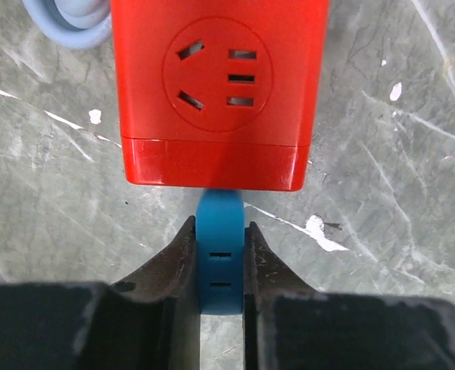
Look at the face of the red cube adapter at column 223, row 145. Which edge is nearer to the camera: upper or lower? Upper
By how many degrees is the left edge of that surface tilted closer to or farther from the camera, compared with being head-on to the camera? 2° farther
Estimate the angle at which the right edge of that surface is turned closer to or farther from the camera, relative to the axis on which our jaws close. 1° farther
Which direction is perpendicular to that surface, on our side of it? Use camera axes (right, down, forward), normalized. [-0.03, 0.40, -0.92]
